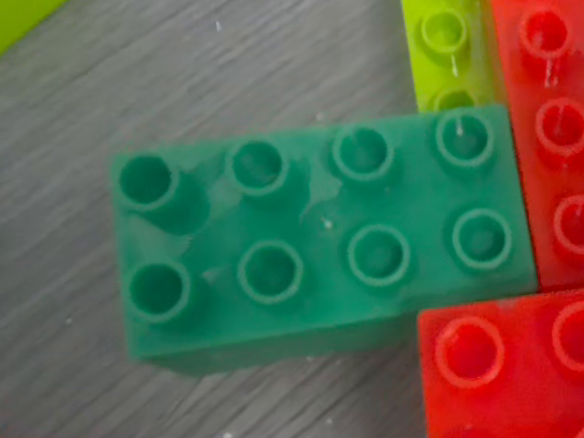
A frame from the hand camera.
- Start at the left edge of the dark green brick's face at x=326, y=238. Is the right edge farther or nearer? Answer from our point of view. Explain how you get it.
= Normal (right, down, forward): (-0.33, -0.37, -0.87)
Result: Nearer
